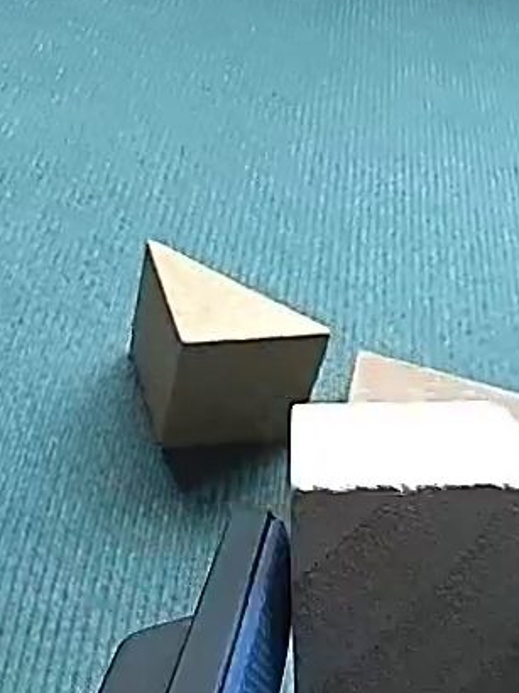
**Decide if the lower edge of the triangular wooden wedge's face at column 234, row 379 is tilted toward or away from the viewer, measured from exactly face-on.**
away

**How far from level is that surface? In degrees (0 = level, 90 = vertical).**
90°

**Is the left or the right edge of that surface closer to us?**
left

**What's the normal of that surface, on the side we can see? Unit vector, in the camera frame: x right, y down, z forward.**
[0.25, 0.73, -0.64]

